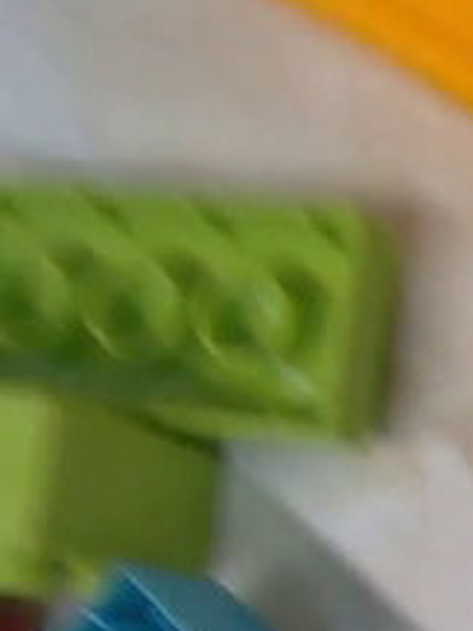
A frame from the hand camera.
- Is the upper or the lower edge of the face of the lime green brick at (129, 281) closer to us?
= the lower edge
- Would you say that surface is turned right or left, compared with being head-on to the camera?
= left
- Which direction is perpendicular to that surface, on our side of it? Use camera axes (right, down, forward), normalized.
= (-0.53, -0.33, -0.78)
